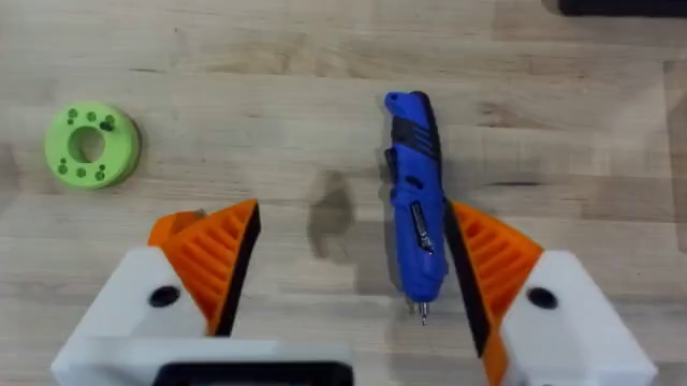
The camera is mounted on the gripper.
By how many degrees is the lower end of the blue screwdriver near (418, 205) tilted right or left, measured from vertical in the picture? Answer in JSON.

{"direction": "right", "degrees": 3}

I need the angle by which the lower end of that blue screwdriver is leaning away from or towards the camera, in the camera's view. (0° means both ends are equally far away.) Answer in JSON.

{"direction": "towards", "degrees": 1}

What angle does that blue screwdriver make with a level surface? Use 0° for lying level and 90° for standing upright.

3 degrees.

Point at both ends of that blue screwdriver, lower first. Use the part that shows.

(424, 325) and (411, 89)

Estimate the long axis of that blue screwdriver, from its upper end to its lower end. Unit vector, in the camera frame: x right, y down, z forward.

[0.04, 1.00, -0.05]

